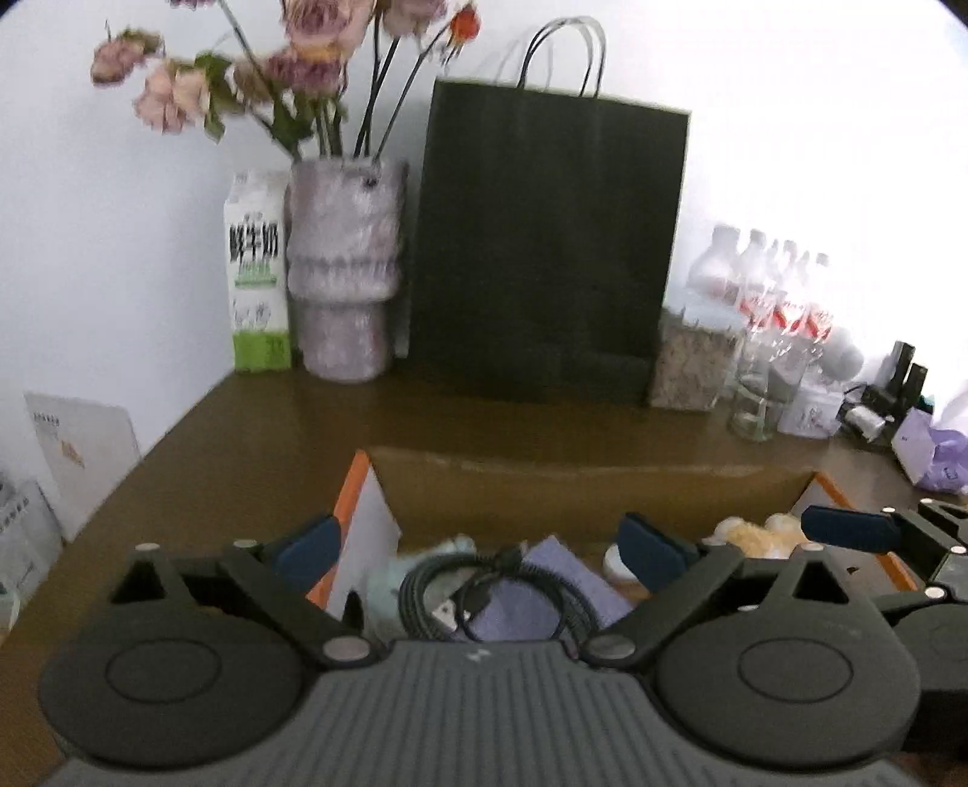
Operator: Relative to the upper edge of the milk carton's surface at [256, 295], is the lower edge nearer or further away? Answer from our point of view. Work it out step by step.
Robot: Normal (right, down, forward): x=0.23, y=0.44, z=-0.87
Result: Further away
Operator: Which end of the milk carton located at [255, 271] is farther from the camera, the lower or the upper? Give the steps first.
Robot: Ends: upper [254, 170]; lower [263, 372]
Axis, lower to upper (right, down, forward): x=0.08, y=-0.90, z=-0.42
Result: Lower
